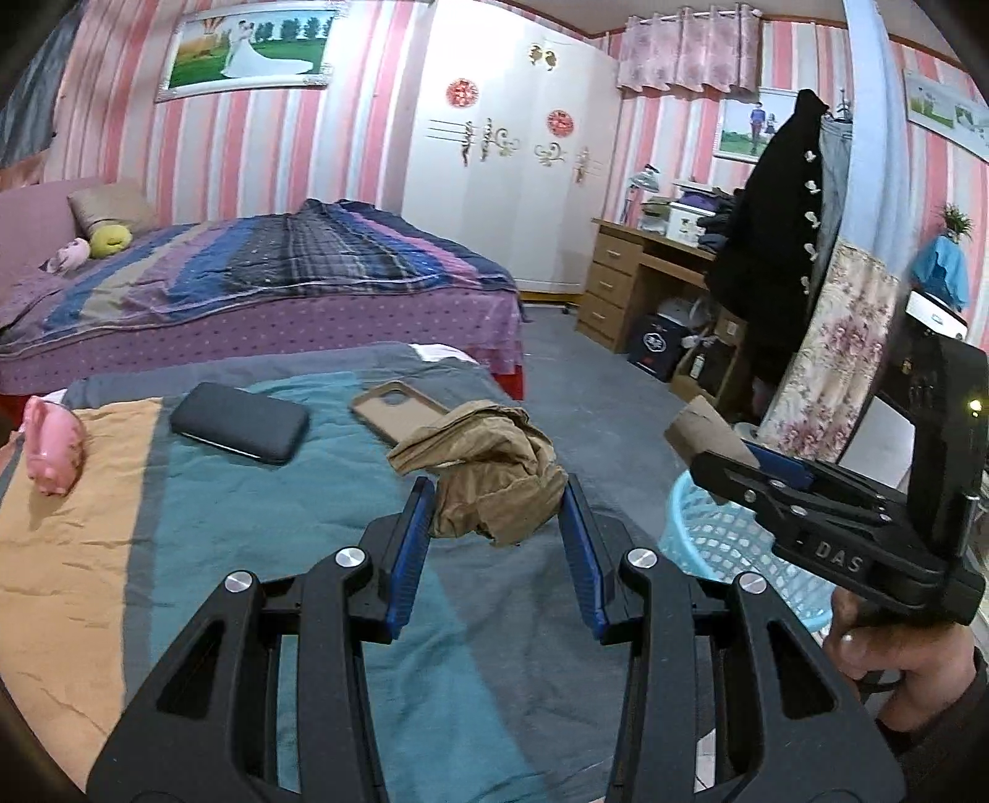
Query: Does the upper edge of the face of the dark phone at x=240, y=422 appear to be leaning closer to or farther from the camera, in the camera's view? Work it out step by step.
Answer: Normal (right, down, forward): x=0.25, y=-0.76, z=-0.60
Result: Farther.
